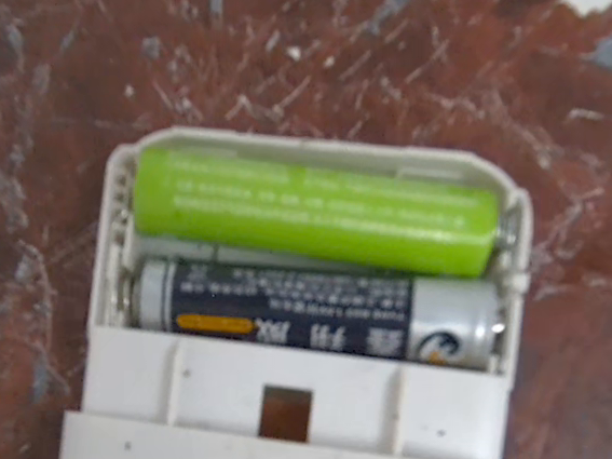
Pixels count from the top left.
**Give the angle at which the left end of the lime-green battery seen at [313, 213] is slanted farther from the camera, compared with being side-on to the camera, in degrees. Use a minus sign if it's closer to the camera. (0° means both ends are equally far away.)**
3

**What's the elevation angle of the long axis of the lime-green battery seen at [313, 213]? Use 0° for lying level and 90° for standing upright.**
1 deg

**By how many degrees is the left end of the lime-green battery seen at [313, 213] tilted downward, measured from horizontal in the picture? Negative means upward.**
-8

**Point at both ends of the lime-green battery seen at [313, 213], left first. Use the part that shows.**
[135, 187] and [497, 240]

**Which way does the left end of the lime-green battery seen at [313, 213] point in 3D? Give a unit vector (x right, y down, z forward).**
[-0.99, -0.15, 0.06]

